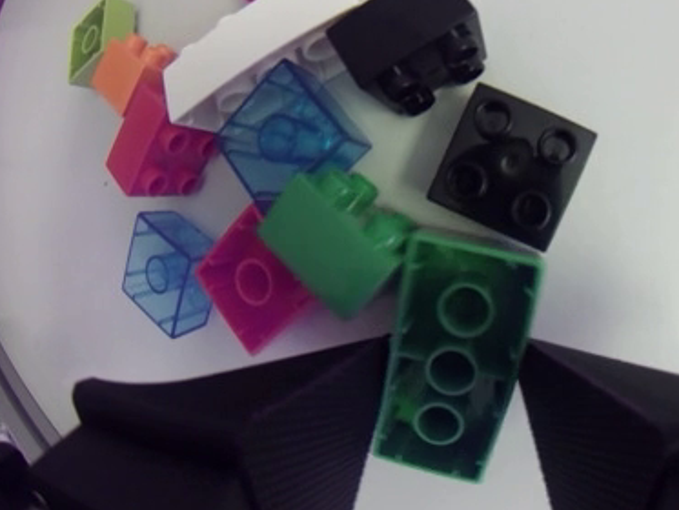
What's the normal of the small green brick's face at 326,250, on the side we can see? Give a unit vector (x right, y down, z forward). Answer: (-0.33, 0.15, -0.93)
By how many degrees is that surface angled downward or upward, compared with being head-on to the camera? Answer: Down by 9 deg.
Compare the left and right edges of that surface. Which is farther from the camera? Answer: Left.
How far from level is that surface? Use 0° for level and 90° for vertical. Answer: 4 deg.
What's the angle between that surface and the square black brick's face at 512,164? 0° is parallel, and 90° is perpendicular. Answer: 3 deg.
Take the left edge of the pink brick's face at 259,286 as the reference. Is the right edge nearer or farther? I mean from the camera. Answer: Nearer.
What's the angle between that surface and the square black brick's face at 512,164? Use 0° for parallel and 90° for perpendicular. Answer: 5 deg.
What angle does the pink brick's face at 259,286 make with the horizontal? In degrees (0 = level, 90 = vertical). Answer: 3 deg.
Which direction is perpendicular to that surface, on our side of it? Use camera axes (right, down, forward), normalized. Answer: (-0.36, 0.10, -0.93)
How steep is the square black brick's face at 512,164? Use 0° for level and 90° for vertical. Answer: 4 deg.
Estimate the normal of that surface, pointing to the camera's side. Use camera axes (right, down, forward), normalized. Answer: (-0.38, 0.18, -0.91)
